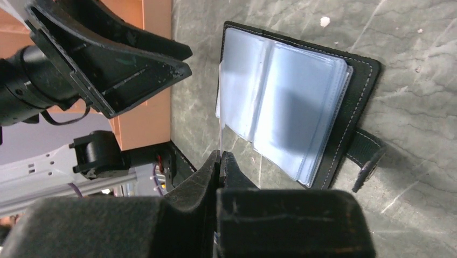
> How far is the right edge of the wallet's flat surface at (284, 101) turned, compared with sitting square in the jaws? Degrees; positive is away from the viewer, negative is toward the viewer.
-55
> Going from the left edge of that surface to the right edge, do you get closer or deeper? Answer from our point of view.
Closer.
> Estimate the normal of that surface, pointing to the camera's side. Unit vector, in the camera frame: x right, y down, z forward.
x=-0.84, y=0.16, z=-0.53
